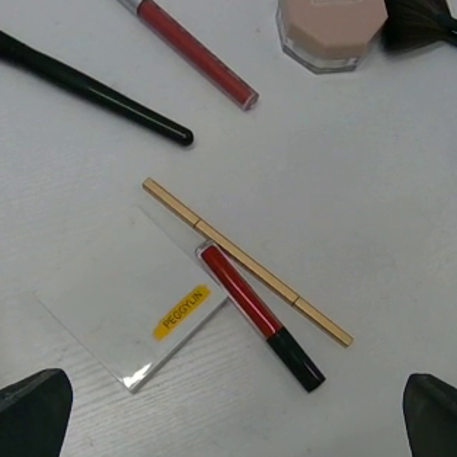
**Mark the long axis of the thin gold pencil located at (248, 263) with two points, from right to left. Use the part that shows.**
(350, 343) and (144, 181)

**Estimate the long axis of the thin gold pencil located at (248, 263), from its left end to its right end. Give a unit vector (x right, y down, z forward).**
(0.78, 0.60, -0.17)

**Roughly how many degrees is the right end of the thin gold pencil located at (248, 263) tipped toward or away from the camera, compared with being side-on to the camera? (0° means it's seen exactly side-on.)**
Toward by 6°.

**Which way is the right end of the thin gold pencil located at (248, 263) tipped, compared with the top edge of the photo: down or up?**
Down.

